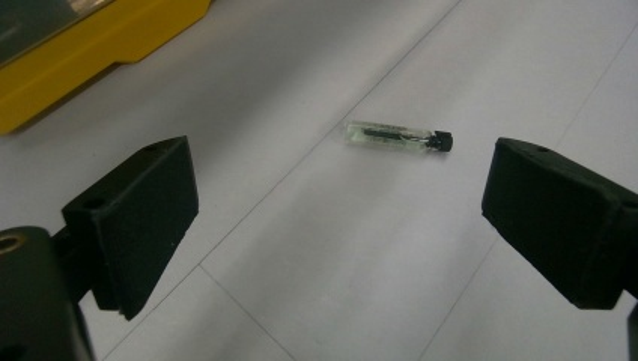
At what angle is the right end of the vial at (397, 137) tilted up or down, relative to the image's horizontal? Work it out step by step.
Ends: right (452, 143); left (345, 130)
Result: down by 7 degrees

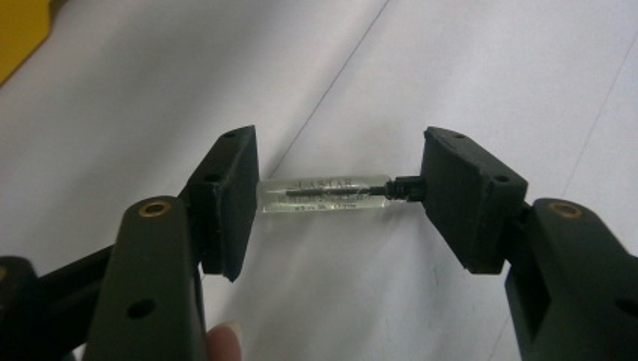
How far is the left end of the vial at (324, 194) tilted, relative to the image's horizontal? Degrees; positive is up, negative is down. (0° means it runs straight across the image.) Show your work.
Ends: left (257, 197); right (390, 191)
Result: -3

